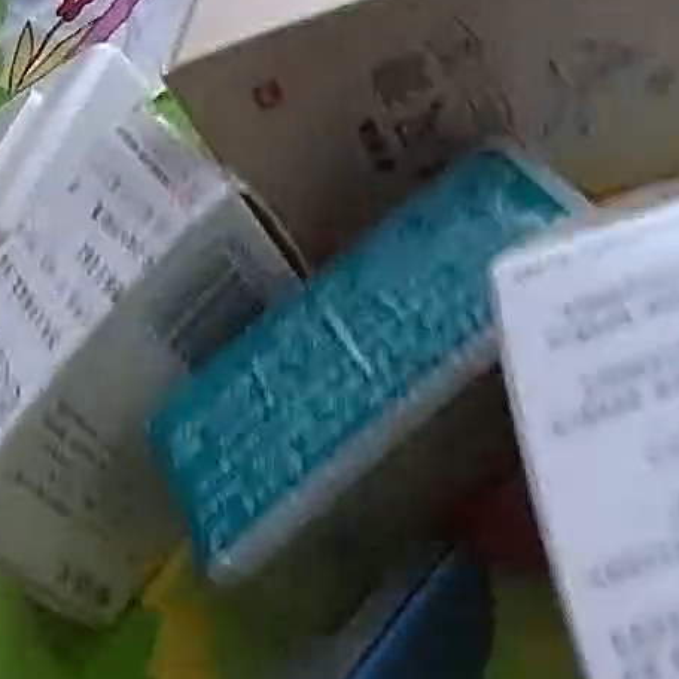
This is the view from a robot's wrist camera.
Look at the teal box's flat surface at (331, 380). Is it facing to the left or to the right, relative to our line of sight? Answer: To the left.
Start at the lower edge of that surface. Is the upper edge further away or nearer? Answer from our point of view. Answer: Further away.
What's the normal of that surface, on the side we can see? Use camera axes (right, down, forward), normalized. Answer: (-0.42, -0.54, -0.73)
